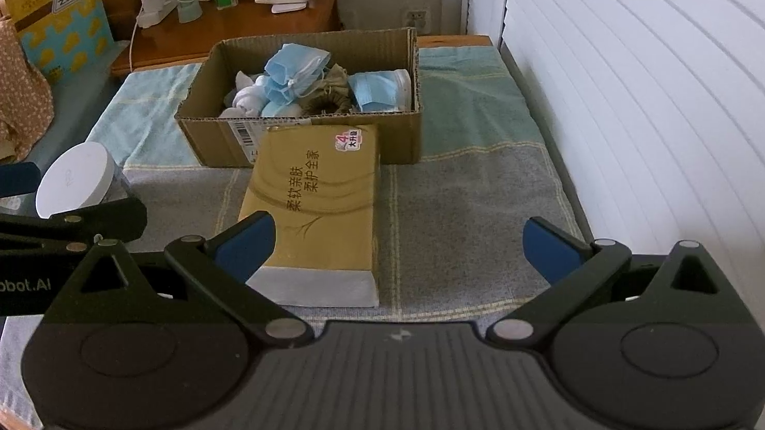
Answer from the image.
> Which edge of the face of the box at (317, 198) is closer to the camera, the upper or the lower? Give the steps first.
Normal (right, down, forward): [-0.05, -0.57, -0.82]
Result: Lower.
